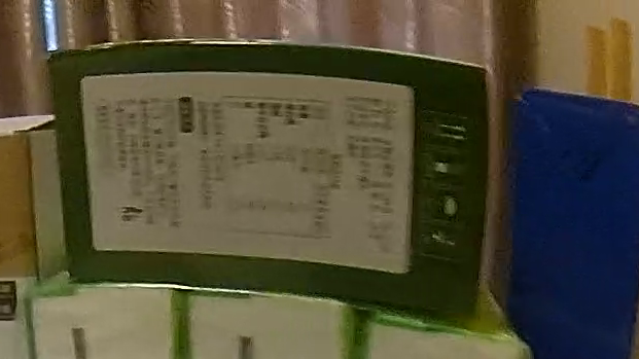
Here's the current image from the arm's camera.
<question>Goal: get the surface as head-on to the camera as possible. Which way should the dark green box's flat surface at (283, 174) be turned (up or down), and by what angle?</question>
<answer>turn it 3° up</answer>
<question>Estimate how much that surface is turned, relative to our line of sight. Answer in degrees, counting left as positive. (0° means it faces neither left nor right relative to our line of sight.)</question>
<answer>6</answer>
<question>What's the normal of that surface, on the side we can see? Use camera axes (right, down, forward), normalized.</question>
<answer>(-0.06, 0.05, -1.00)</answer>
